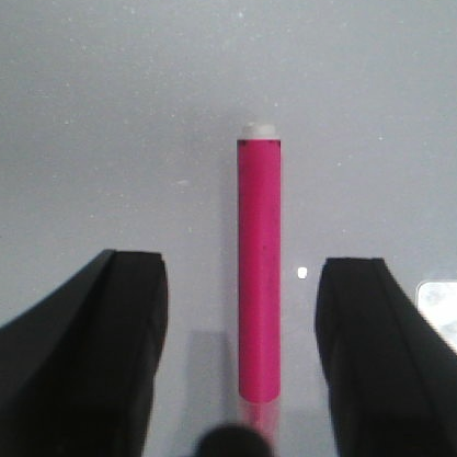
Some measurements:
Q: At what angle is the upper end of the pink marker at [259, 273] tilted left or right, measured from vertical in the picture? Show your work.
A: Ends: upper [258, 124]; lower [261, 441]
Result: 1 deg left
